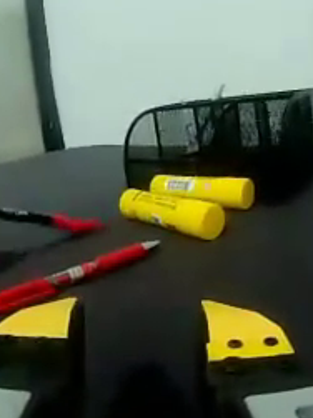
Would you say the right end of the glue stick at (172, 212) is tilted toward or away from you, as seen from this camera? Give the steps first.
Ends: right (224, 225); left (120, 199)
Axis, left to right (right, down, forward): x=0.66, y=0.17, z=-0.73
Result: Toward
